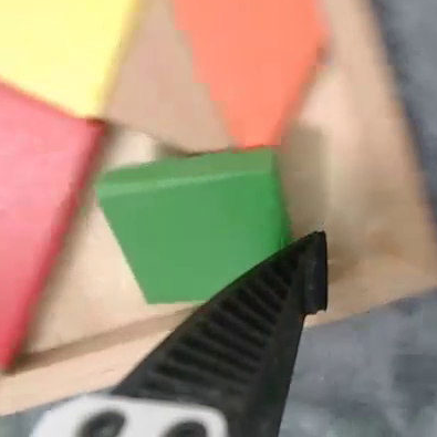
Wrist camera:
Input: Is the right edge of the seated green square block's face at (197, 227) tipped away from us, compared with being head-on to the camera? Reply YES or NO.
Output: NO
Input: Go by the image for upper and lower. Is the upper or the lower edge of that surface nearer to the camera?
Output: Upper.
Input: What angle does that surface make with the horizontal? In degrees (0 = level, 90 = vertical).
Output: 12 degrees.
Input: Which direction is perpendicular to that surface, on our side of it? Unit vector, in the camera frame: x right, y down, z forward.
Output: x=-0.14, y=0.53, z=-0.84
